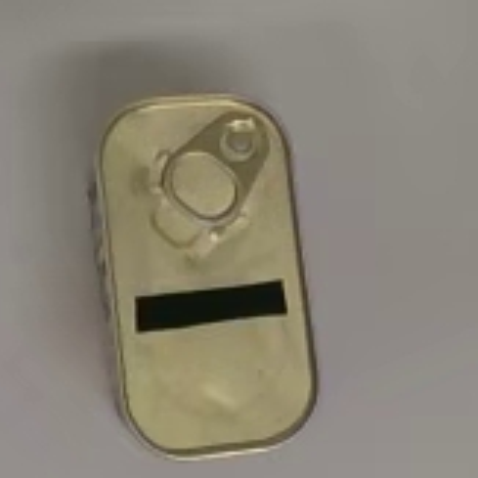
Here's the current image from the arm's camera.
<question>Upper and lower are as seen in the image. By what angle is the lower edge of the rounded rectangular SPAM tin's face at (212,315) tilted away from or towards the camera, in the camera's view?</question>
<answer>towards by 5°</answer>
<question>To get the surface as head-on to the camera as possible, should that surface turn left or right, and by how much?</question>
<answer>turn it left by 10°</answer>
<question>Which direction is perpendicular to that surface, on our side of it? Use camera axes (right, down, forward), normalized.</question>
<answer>(0.19, -0.15, -0.97)</answer>
